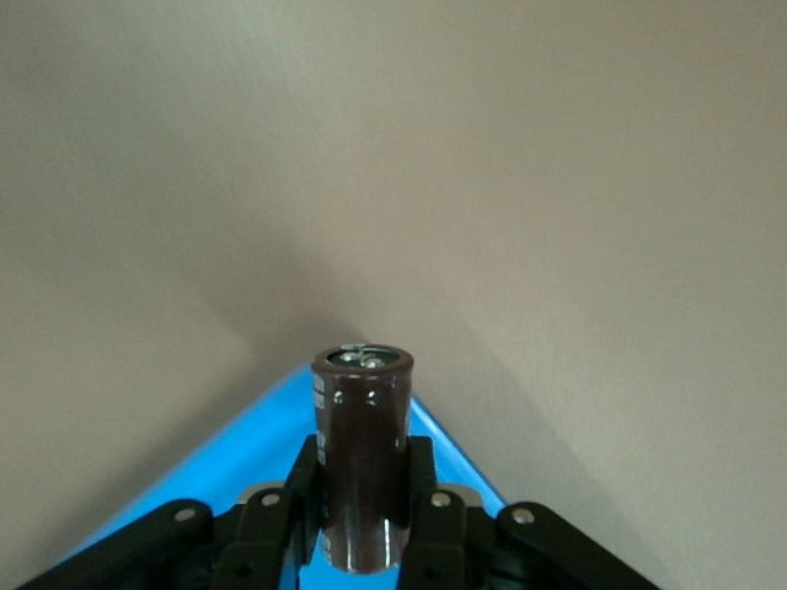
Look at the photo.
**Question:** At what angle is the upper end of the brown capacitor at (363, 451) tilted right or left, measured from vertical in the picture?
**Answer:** left by 3 deg

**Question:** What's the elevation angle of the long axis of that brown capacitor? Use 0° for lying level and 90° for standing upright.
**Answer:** 3 deg

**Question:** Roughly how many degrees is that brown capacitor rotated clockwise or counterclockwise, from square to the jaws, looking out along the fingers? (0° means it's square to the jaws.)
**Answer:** counterclockwise by 1 deg

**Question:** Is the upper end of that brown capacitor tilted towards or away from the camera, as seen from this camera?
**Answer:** towards the camera

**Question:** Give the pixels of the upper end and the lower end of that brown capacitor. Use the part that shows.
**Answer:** (357, 344) and (369, 572)

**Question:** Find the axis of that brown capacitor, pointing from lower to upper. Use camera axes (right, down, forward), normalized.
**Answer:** (-0.04, -0.99, -0.16)

